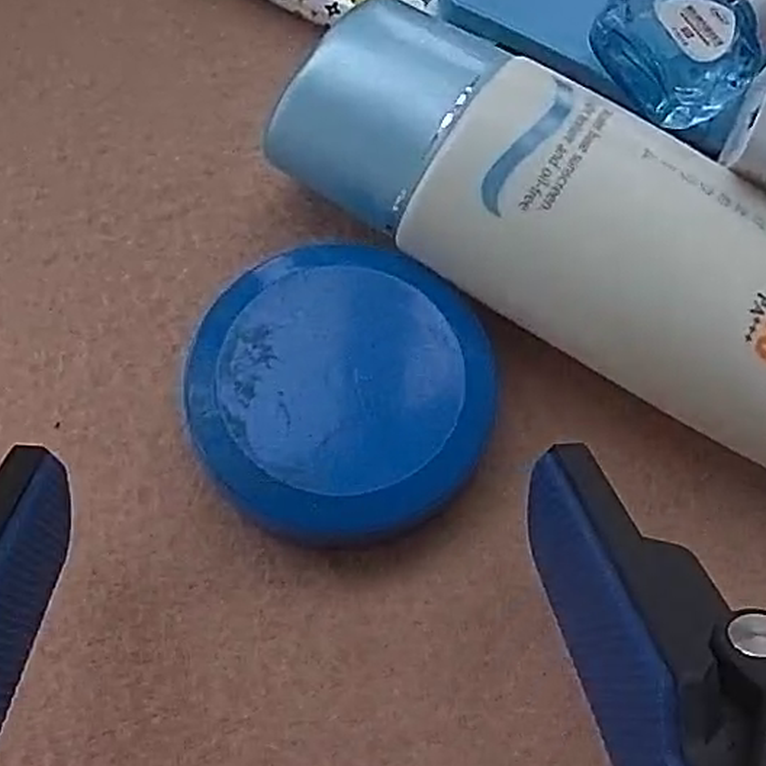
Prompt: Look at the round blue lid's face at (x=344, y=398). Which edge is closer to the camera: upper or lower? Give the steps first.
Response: Normal (right, down, forward): [0.01, -0.28, -0.96]
Result: lower

